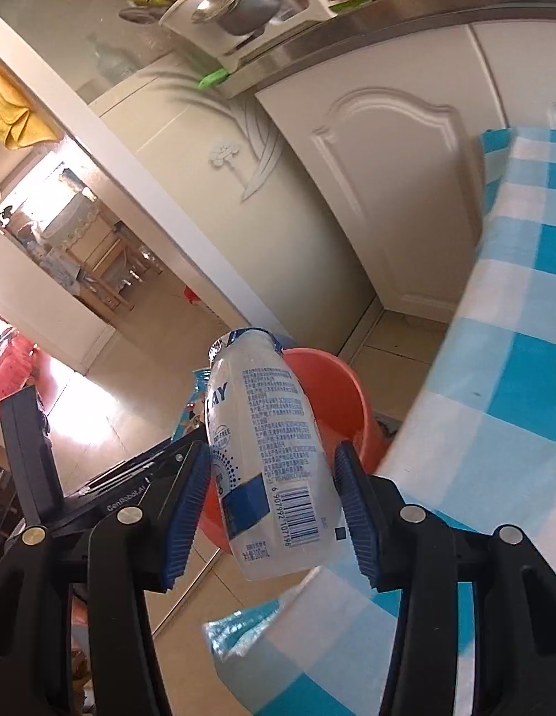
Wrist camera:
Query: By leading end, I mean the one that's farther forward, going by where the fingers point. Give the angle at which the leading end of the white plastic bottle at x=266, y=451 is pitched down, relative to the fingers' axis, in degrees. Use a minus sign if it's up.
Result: -41
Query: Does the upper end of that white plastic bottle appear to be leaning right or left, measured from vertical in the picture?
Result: left
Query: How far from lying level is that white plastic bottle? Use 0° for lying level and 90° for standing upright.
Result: 9°
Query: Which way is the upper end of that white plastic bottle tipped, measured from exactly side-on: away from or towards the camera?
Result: away
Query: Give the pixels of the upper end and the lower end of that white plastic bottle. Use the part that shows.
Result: x=241, y=329 and x=294, y=572
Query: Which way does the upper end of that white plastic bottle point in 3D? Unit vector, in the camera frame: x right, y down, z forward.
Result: [-0.21, -0.80, 0.56]
